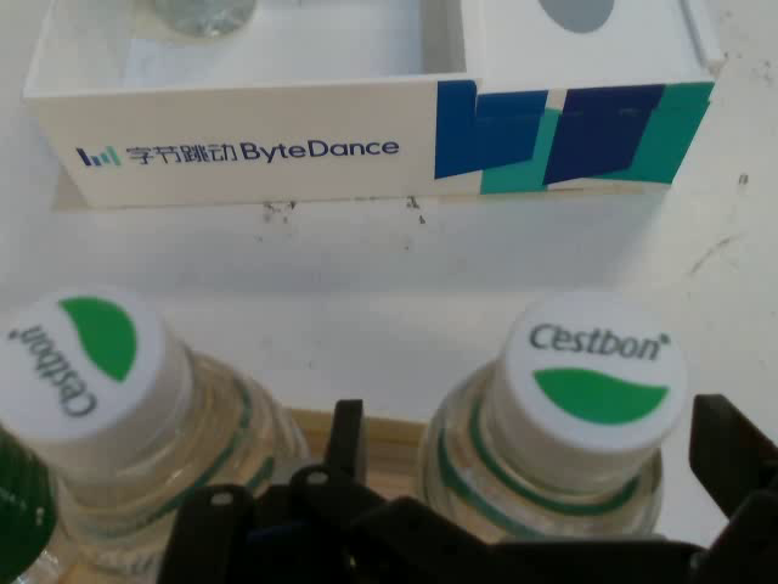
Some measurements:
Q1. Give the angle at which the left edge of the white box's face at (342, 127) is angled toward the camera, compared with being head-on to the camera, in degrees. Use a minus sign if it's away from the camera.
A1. -2

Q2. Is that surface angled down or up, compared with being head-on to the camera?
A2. down

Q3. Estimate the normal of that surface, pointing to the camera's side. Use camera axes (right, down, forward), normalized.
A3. (0.01, 0.87, -0.49)

